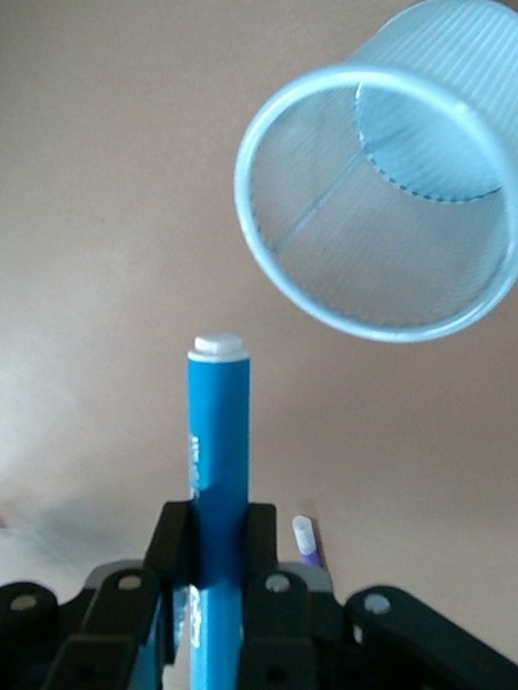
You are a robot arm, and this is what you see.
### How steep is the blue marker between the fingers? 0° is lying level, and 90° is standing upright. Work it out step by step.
Ends: upper [218, 334]; lower [217, 689]
Axis, lower to upper (right, down, forward): x=0.01, y=-0.99, z=-0.14
Up: x=-0.48, y=0.62, z=-0.62
Result: 32°

